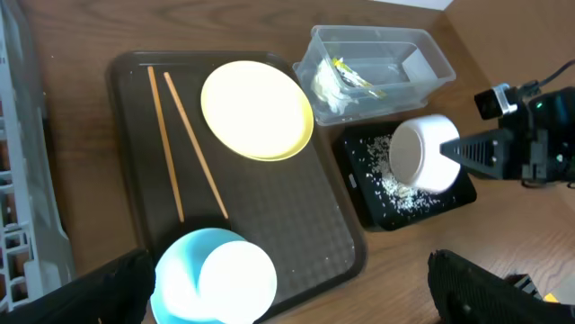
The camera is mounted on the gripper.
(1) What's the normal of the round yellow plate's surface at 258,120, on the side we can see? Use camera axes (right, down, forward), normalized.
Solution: (0.39, -0.38, -0.84)
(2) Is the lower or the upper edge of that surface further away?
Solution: upper
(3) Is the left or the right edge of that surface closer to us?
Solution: left
